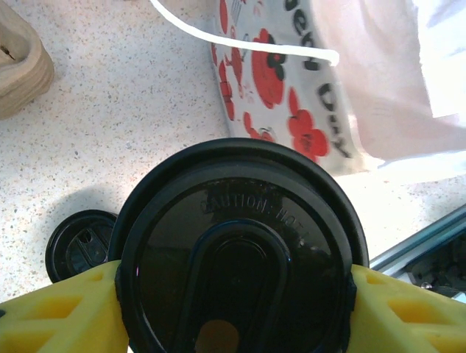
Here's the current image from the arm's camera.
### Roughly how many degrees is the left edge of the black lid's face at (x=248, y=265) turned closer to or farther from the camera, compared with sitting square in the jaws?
1 deg closer.

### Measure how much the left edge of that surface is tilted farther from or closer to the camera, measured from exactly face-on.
3 deg closer.

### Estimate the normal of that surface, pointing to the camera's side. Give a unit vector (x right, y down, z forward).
[0.00, 0.00, -1.00]

